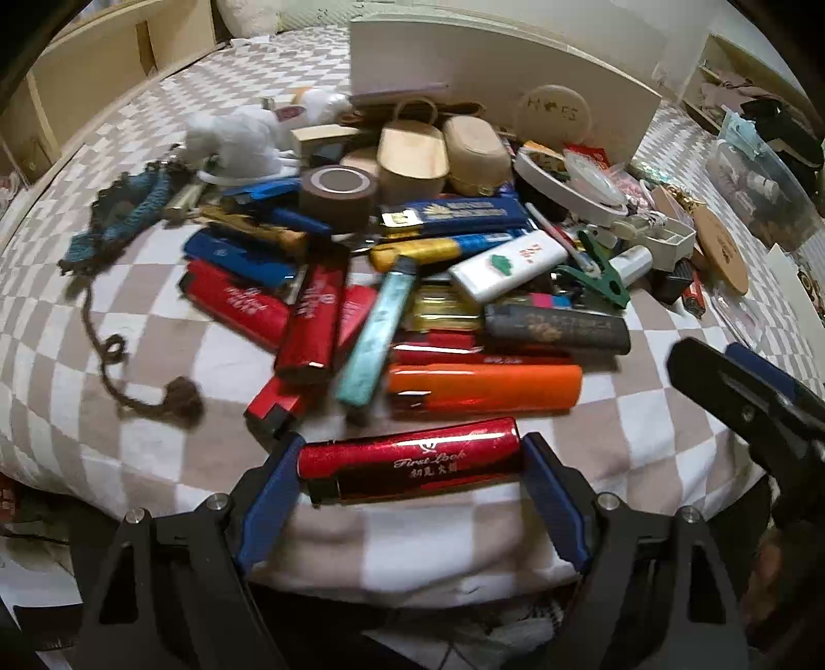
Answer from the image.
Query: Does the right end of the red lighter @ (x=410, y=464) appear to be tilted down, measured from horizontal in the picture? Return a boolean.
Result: false
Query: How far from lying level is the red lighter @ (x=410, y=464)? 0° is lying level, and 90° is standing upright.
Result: 4°
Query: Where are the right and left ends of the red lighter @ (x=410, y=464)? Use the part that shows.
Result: (x=519, y=441) and (x=298, y=478)
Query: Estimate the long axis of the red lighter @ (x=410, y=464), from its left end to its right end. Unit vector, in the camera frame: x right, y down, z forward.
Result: [0.98, -0.15, 0.10]
